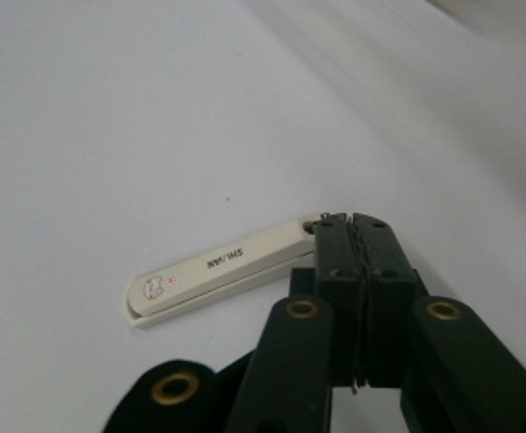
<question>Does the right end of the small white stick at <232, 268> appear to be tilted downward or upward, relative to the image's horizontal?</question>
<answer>up</answer>
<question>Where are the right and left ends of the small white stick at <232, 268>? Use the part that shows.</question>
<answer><328, 231> and <125, 310></answer>
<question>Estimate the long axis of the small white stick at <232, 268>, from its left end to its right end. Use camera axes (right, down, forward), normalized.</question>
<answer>[0.93, -0.36, -0.04]</answer>
